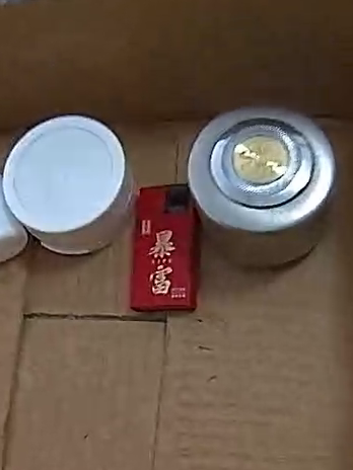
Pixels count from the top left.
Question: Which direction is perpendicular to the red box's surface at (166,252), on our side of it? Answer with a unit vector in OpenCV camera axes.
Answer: [-0.33, -0.33, -0.88]

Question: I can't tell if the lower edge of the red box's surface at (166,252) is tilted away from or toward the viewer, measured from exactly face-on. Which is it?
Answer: toward

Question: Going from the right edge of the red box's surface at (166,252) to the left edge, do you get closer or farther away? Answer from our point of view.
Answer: farther away

